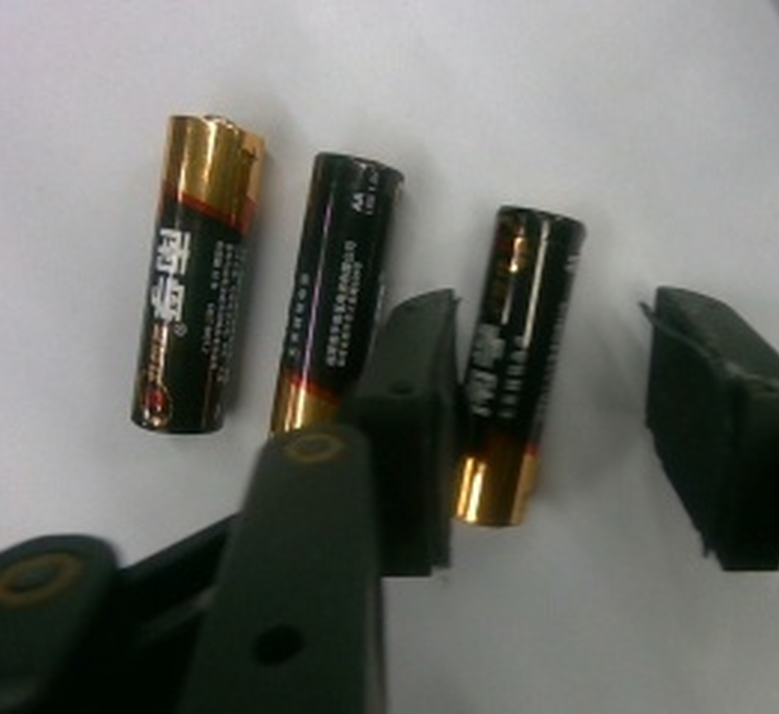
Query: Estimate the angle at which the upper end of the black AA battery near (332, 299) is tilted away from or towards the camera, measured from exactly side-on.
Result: Towards the camera by 6 degrees
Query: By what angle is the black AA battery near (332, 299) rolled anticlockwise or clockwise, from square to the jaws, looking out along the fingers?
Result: Clockwise by 14 degrees
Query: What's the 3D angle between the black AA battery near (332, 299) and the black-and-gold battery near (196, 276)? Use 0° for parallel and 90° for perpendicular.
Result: 3 degrees
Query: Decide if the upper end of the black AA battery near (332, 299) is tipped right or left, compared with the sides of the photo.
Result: Right
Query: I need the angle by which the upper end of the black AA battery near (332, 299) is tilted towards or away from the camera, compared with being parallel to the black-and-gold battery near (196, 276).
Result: Towards the camera by 3 degrees
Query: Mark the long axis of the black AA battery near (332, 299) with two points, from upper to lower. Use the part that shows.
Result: (363, 158) and (302, 438)
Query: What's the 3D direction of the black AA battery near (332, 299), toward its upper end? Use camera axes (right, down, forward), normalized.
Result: [0.22, -0.96, -0.17]
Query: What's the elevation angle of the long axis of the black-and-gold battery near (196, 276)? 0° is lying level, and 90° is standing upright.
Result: 1 degree
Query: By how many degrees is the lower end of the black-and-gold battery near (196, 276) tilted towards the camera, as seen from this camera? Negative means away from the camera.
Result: -3
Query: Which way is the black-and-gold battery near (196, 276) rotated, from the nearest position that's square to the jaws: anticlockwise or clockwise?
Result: Clockwise
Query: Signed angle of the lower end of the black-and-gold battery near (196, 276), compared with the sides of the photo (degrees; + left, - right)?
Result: 10
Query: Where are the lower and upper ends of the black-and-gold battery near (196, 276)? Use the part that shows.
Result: (169, 431) and (224, 119)
